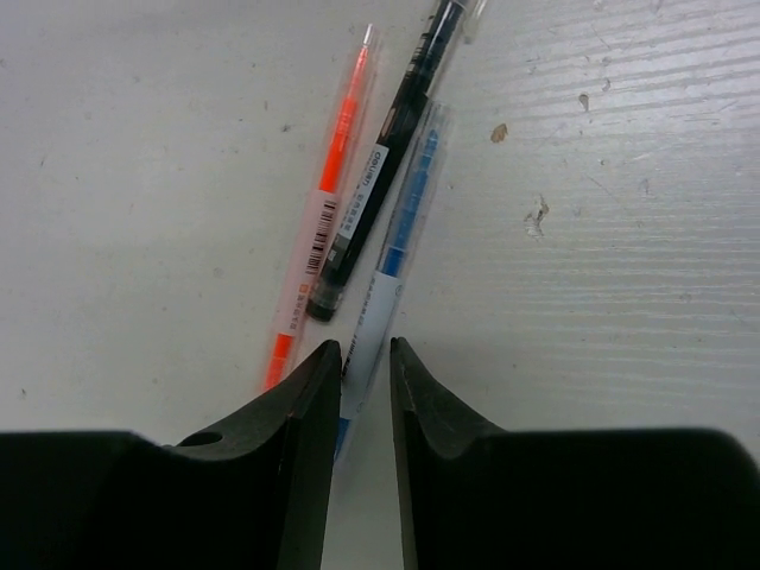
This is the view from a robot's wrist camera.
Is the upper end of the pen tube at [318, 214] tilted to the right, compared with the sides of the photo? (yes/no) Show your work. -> Ends: upper [374, 26]; lower [268, 389]
Result: yes
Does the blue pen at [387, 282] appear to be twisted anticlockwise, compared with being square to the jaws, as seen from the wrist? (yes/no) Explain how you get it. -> Ends: upper [442, 104]; lower [332, 458]
Axis, lower to upper (right, down, forward): (0.29, -0.94, -0.17)
Fingers: (0.00, -0.76, 0.65)
Result: no
